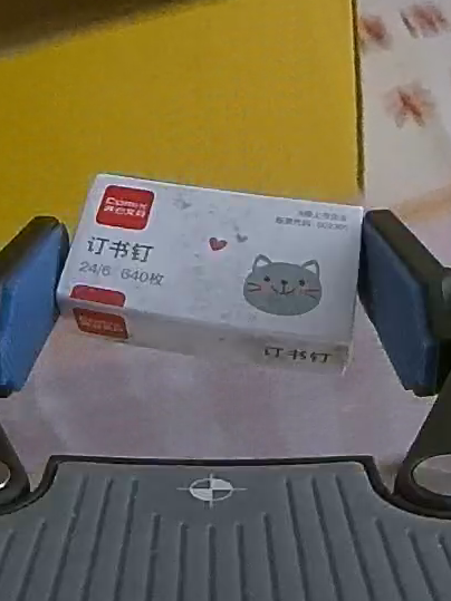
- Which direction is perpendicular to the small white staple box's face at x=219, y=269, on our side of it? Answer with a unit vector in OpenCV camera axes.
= x=0.02, y=-0.46, z=-0.89
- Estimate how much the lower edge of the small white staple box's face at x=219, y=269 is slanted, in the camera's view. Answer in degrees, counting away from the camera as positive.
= -30
